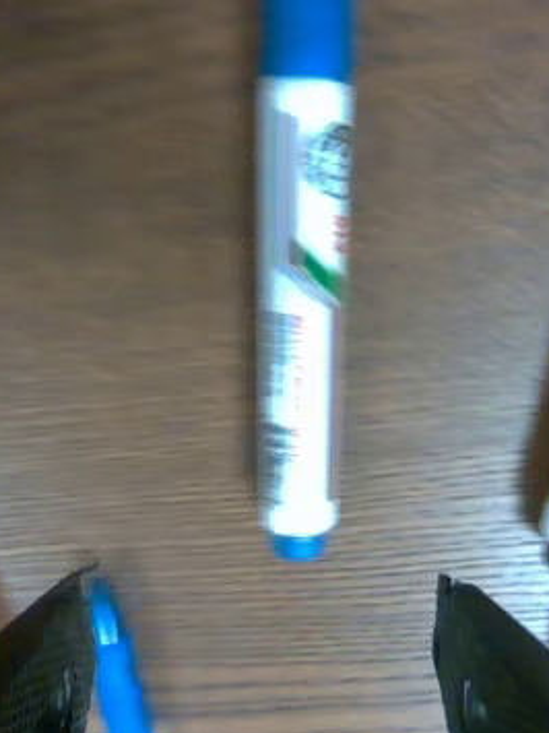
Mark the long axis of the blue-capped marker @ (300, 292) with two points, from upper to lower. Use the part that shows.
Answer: (306, 0) and (295, 560)
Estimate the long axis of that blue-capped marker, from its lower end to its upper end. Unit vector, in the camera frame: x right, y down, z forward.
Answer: (0.01, -0.95, -0.33)
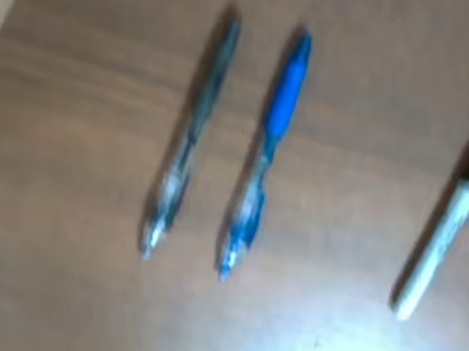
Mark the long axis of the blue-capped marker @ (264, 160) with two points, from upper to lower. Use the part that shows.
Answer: (308, 31) and (223, 280)
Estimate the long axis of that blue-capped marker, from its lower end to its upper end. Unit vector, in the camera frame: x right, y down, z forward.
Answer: (0.31, -0.94, -0.17)
